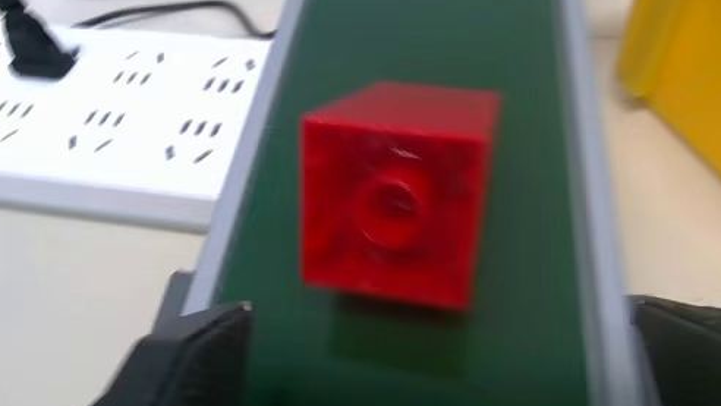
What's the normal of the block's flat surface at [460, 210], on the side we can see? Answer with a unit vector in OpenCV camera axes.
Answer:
(-0.39, 0.31, -0.87)
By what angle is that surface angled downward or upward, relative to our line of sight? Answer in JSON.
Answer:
{"direction": "down", "degrees": 19}
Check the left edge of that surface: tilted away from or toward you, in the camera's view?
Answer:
away
